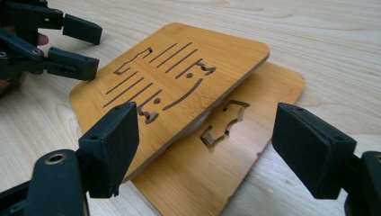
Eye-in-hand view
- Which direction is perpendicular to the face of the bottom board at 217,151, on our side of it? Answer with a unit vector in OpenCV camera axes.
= x=-0.17, y=-0.57, z=-0.80
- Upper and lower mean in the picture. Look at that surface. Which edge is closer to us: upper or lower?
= Lower.
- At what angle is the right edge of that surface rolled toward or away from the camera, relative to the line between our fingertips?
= 11 deg toward.
